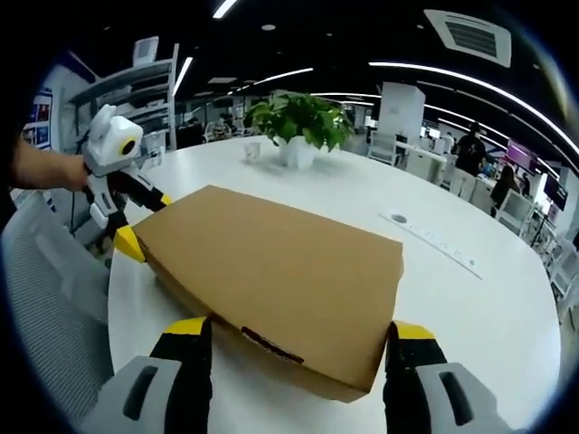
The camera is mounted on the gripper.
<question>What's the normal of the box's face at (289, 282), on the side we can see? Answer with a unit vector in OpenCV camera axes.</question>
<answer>[0.02, -0.87, -0.50]</answer>
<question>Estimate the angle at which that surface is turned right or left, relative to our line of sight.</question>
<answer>right by 1°</answer>
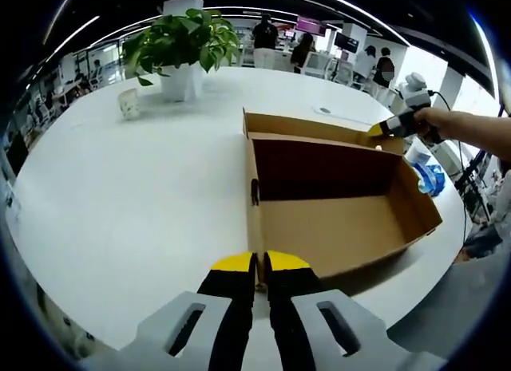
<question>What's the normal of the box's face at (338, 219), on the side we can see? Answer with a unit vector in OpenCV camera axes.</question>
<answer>[0.10, -0.63, -0.77]</answer>
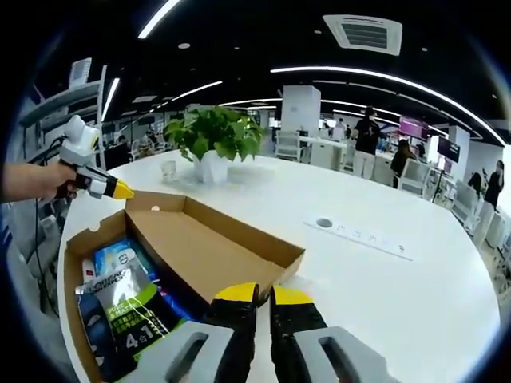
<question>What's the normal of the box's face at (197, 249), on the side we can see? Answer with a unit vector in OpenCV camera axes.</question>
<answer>[0.29, -0.96, -0.04]</answer>
